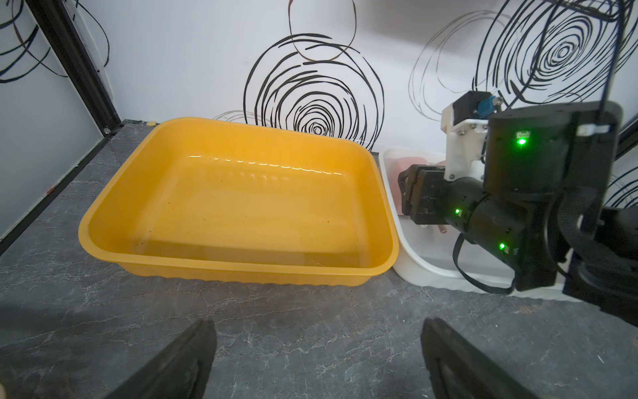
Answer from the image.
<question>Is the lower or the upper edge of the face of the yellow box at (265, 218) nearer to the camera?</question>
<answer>lower</answer>
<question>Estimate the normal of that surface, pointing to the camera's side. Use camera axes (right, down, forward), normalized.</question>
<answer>(0.18, -0.65, -0.74)</answer>
